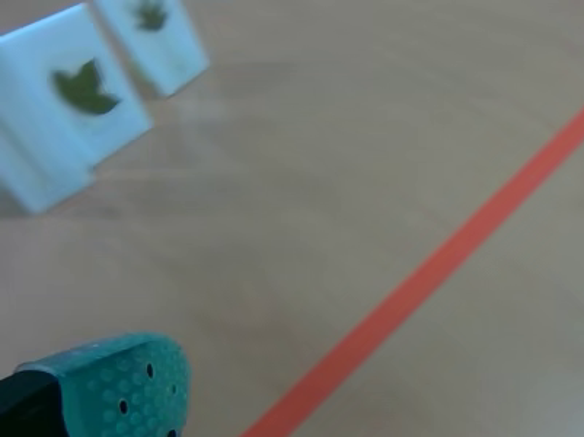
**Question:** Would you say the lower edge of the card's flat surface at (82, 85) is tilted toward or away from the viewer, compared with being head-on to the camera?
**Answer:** Away.

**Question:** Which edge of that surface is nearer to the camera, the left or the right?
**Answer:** Left.

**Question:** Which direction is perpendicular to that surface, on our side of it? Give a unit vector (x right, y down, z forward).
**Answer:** [0.65, 0.38, -0.66]

